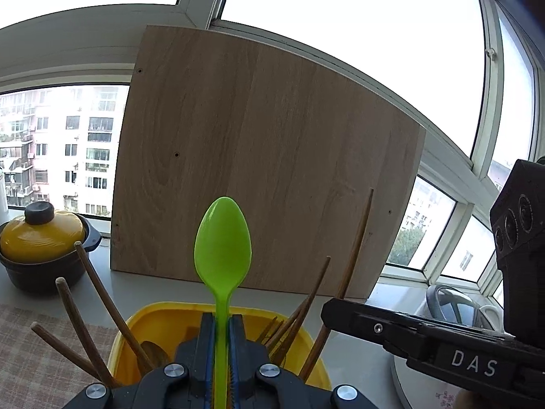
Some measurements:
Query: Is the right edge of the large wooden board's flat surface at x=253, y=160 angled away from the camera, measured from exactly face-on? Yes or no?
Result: yes
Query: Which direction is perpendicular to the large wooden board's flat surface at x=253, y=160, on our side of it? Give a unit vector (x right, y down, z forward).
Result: x=0.29, y=0.26, z=-0.92
